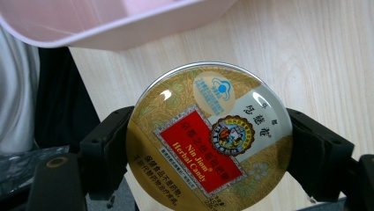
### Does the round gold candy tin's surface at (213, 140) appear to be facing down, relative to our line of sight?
Yes.

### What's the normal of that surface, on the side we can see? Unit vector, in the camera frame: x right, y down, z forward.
x=-0.04, y=0.22, z=-0.97

